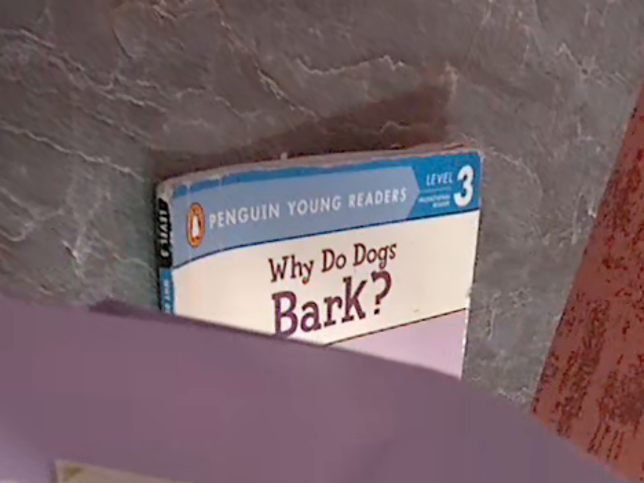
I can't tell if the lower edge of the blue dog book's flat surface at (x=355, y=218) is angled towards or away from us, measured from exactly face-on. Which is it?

Away from us.

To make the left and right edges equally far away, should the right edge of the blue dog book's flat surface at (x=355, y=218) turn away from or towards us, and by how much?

Turn it towards us by 41°.

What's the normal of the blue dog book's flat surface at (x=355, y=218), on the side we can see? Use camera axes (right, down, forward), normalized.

[0.62, 0.24, -0.75]

